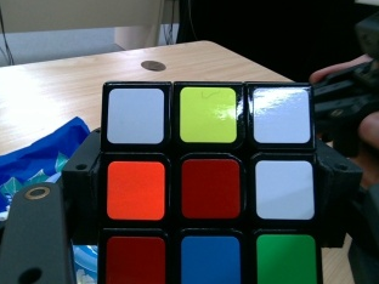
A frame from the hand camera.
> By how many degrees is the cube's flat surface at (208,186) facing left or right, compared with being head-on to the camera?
6 degrees right
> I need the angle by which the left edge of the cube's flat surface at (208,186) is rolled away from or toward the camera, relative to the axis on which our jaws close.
2 degrees away from the camera
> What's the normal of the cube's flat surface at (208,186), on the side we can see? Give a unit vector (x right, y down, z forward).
(0.04, -0.14, -0.99)
